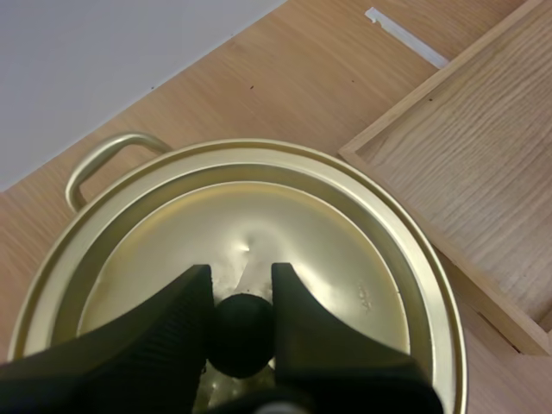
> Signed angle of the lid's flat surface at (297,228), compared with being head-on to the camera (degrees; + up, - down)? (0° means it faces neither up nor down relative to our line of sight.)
14
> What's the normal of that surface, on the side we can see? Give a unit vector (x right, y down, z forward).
[-0.03, -0.30, -0.95]
